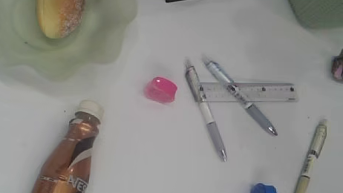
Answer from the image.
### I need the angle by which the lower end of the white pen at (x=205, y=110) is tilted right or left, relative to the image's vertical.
22 degrees right.

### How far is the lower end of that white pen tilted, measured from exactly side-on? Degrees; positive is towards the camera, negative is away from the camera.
7

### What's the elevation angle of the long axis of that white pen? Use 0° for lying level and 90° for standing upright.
1 degree.

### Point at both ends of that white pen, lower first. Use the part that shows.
(x=226, y=161) and (x=184, y=59)

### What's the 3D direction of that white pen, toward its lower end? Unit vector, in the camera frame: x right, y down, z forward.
(0.37, 0.91, -0.19)

